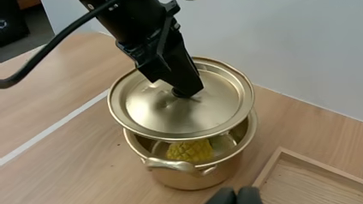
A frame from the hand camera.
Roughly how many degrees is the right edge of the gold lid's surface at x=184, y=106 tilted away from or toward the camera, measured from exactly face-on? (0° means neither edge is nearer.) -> 2° toward the camera.
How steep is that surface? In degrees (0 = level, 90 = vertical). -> 3°.
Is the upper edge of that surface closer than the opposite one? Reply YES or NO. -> NO
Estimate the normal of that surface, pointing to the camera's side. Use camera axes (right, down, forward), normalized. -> [-0.02, -0.78, -0.63]
